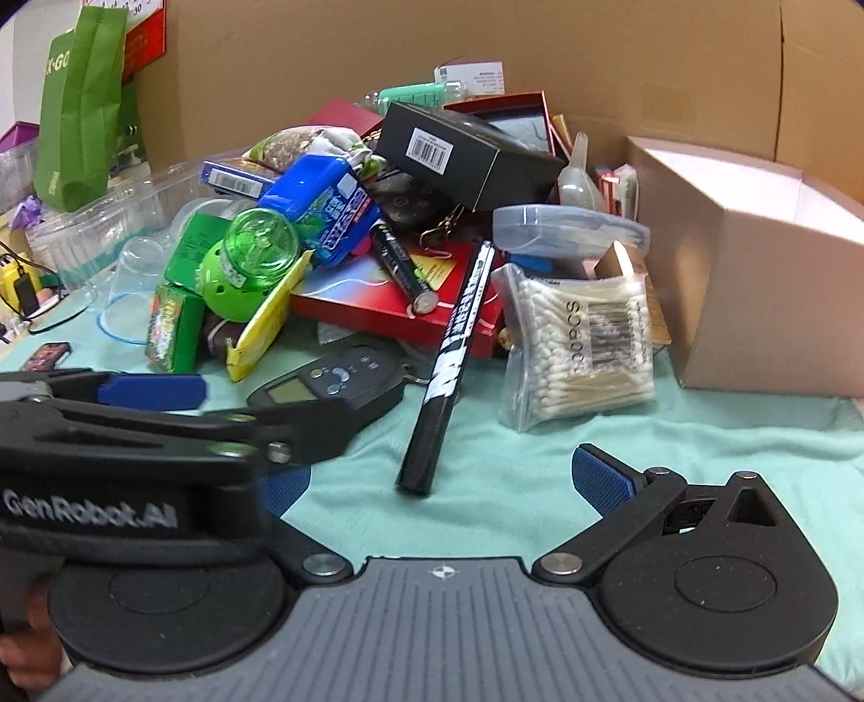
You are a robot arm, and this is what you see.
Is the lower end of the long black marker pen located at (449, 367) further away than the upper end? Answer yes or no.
no
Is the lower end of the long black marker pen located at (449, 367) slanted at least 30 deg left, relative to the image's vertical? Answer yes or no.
no
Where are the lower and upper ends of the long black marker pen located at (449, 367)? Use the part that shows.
(411, 492) and (486, 241)
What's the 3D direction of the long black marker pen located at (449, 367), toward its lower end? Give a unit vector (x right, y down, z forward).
x=-0.28, y=0.86, z=-0.43
